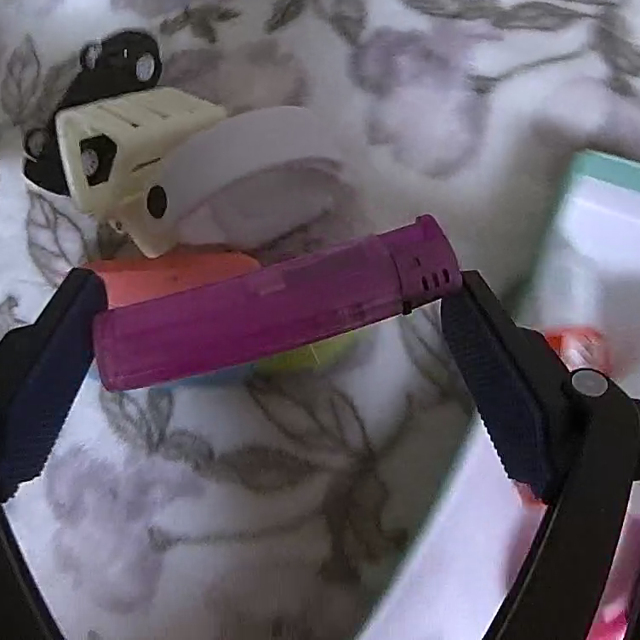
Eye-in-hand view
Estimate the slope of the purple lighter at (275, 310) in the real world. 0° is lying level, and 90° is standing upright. 7 degrees.
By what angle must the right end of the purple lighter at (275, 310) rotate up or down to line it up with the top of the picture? Turn it 18 degrees down.
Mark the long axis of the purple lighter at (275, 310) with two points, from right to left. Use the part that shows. (451, 244) and (95, 362)
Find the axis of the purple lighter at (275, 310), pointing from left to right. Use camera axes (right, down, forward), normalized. [0.94, -0.33, 0.03]
